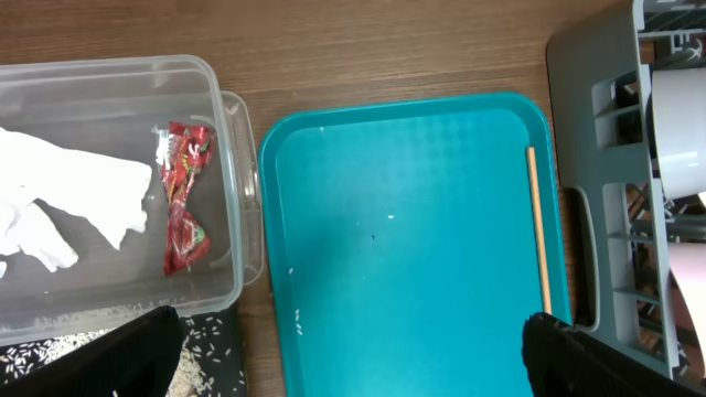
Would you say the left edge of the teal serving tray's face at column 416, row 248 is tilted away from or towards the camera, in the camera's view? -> Towards.
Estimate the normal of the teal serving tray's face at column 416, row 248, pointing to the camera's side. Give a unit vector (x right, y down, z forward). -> (0.11, 0.00, -0.99)
